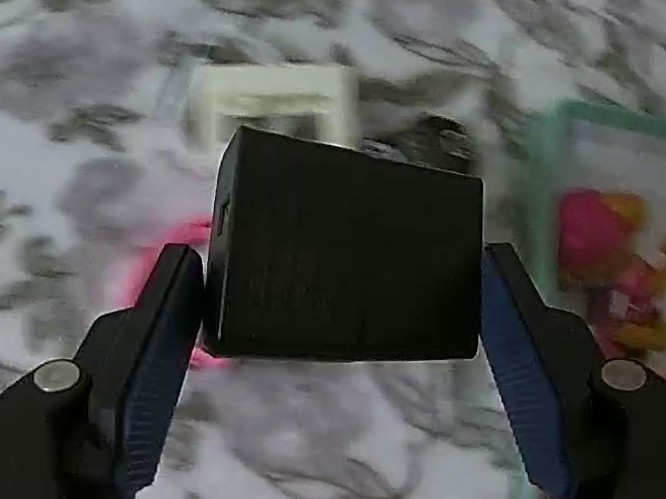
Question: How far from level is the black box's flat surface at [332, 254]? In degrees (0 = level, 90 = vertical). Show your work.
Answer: Normal (right, down, forward): (0.31, -0.13, -0.94)
Up: (0.20, -0.22, -0.95)
Result: 8 degrees

